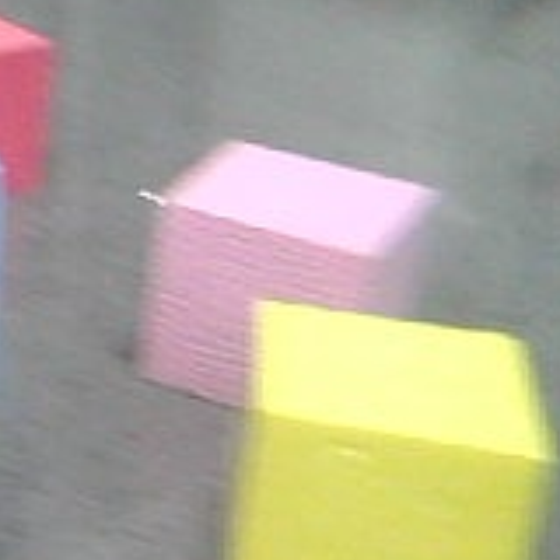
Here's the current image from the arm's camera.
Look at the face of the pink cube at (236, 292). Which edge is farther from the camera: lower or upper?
Lower

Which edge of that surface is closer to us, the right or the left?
Right

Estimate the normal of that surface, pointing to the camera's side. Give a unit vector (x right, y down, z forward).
(-0.33, 0.35, -0.87)

